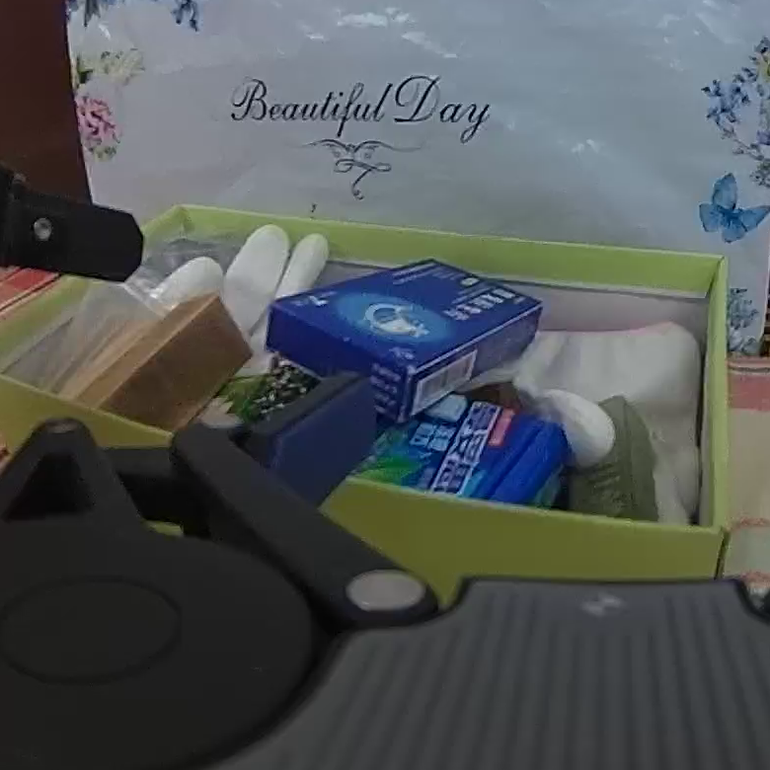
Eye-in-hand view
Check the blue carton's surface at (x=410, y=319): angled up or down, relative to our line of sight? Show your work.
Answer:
Normal (right, down, forward): x=0.21, y=-0.86, z=-0.46
Result: up
